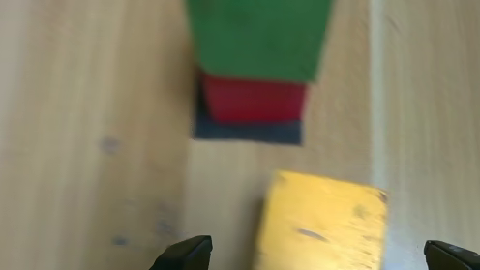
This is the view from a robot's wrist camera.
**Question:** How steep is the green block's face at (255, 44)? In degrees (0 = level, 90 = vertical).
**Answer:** 88 degrees

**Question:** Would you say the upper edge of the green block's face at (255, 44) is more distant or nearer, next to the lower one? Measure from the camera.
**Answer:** Nearer

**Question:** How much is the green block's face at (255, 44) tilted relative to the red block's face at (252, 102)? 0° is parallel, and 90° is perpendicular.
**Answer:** 2 degrees

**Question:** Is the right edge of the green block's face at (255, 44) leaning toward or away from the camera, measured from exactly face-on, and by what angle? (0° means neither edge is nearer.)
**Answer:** 2 degrees toward

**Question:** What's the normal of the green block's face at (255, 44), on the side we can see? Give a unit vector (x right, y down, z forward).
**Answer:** [-0.03, 0.86, -0.51]

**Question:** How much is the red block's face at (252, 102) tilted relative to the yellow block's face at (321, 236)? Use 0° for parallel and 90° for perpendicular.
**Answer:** 87 degrees

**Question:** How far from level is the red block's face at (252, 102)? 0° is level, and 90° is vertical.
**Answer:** 87 degrees

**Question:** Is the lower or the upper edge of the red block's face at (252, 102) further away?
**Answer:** Lower

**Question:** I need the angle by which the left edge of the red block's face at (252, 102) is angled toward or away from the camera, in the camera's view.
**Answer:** 1 degree toward

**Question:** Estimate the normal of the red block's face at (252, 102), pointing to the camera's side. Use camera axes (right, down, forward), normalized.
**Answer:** [0.00, 0.85, -0.52]

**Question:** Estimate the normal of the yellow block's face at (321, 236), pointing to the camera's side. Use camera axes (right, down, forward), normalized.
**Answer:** [-0.07, -0.47, -0.88]

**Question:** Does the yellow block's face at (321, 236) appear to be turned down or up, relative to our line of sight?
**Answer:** Up

